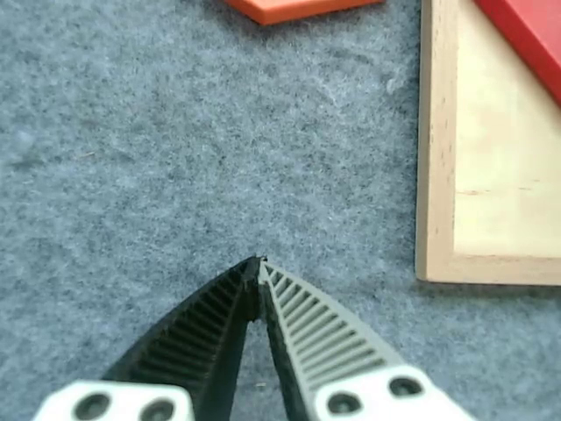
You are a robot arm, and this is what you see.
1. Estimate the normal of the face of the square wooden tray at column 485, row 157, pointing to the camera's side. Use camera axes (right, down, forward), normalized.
(0.09, -0.05, -0.99)
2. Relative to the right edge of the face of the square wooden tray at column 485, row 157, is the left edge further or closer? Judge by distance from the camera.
Closer.
